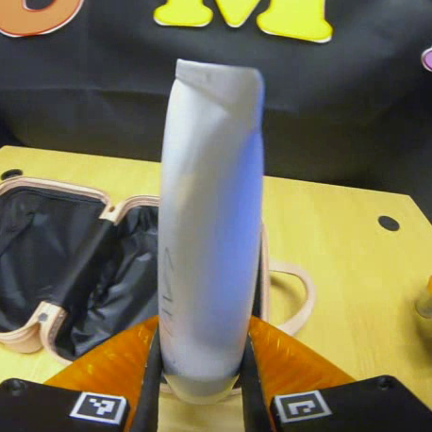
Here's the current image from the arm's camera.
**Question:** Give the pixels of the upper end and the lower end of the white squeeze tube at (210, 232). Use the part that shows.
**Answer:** (222, 61) and (196, 402)

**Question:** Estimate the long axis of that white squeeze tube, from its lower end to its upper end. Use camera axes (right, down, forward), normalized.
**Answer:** x=0.07, y=-0.95, z=-0.29

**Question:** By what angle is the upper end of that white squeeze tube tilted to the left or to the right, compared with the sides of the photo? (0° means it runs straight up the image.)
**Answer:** 4° to the right.

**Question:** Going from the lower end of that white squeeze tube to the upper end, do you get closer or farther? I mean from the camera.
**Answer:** Closer.

